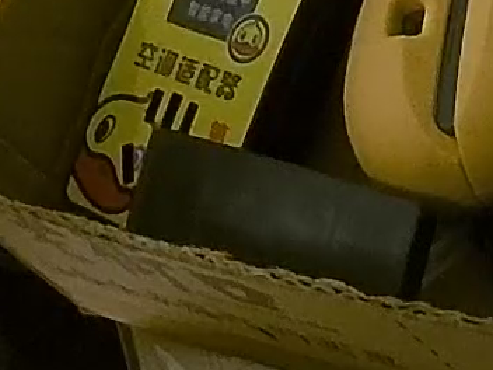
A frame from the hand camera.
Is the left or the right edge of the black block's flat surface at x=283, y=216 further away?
Left.
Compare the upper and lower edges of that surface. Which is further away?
Upper.
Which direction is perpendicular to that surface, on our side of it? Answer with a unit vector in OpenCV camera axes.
(-0.41, -0.33, -0.85)
